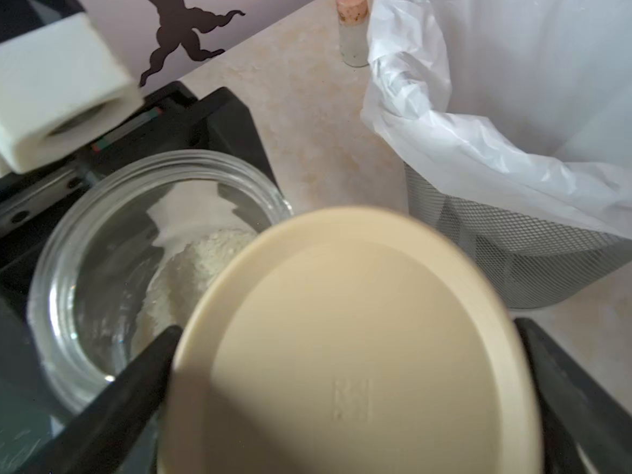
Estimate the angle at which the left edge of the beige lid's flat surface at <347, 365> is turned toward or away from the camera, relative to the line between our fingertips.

3 deg toward

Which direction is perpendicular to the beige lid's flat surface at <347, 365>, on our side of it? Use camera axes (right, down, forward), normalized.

x=-0.04, y=-0.17, z=-0.98

